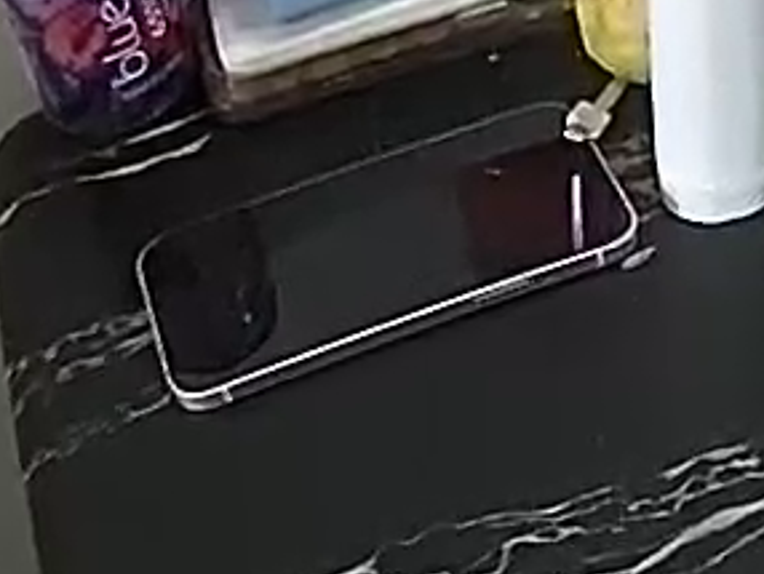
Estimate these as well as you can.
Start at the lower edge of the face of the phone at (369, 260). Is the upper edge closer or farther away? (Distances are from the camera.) farther away
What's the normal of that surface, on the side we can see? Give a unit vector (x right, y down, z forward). x=-0.18, y=-0.66, z=-0.73
